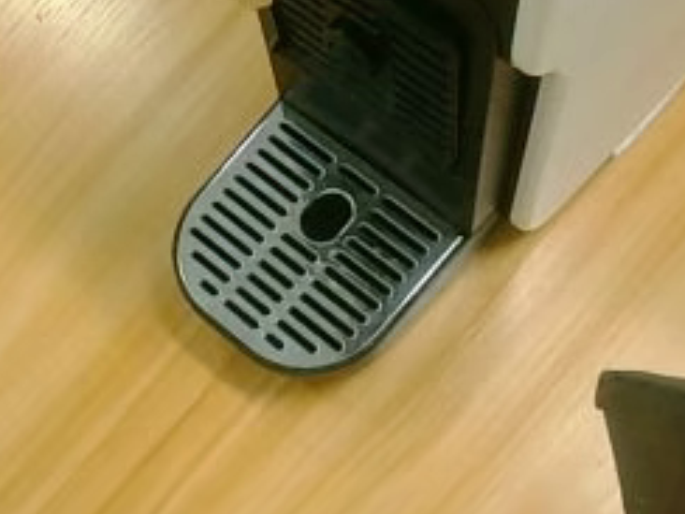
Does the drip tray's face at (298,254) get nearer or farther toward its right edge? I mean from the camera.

Nearer.

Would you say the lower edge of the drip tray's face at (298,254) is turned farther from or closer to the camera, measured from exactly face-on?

Closer to the camera.

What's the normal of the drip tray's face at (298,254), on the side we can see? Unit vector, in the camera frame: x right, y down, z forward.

(-0.09, -0.40, -0.91)

